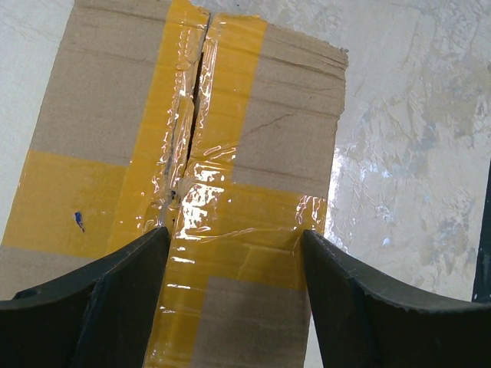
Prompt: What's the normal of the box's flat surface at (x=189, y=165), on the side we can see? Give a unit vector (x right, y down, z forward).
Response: (0.03, -0.13, -0.99)

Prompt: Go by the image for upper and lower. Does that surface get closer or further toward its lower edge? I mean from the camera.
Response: closer

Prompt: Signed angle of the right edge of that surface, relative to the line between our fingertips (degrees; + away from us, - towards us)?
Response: 2

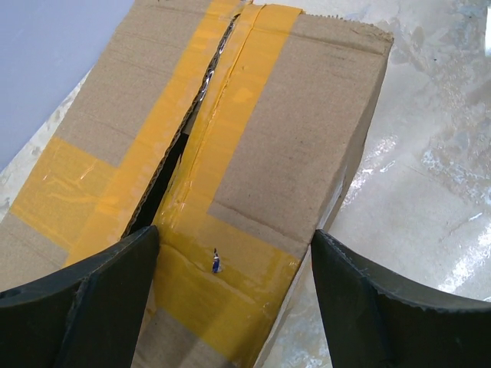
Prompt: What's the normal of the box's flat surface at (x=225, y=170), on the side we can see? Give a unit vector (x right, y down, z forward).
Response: (-0.27, -0.21, -0.94)

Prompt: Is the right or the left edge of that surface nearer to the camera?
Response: right

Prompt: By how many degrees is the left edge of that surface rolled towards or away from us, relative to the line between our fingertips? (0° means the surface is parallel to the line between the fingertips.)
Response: 16 deg away

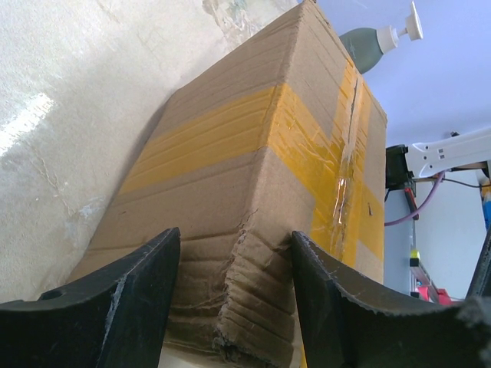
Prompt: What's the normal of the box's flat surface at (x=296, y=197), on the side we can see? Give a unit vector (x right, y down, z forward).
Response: (0.70, -0.21, -0.68)

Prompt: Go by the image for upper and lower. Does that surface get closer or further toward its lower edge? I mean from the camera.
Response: closer

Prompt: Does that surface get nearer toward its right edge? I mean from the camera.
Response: no

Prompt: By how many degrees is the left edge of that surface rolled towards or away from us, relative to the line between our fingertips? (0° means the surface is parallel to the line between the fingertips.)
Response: 45 deg towards

